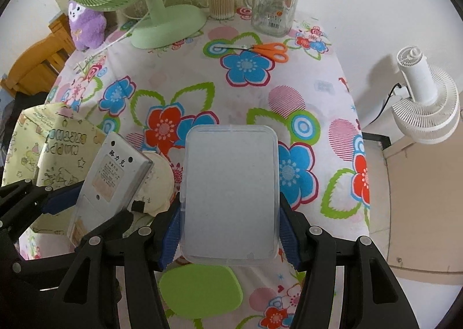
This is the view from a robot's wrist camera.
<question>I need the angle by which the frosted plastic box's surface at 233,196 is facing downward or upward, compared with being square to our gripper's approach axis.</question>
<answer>Up by 29 deg</answer>
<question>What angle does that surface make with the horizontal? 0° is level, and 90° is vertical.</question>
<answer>5 deg</answer>
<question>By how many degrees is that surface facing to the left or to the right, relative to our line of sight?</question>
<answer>Left by 2 deg</answer>
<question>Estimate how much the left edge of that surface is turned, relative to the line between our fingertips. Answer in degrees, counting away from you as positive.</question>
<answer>3</answer>
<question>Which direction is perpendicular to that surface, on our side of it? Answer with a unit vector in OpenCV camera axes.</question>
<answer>x=-0.04, y=-0.18, z=-0.98</answer>
